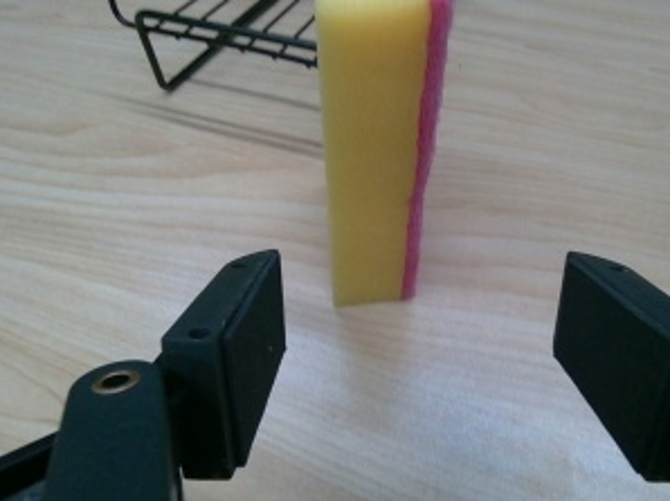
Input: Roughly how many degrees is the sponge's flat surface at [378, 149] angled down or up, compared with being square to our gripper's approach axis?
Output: 34° down
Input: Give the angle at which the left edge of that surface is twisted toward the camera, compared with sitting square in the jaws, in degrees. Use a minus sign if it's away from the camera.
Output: 6
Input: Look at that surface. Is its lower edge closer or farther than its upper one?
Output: farther
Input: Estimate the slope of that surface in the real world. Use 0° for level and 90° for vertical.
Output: 90°
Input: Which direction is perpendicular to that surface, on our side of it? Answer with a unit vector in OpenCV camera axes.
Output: x=0.05, y=0.76, z=-0.65
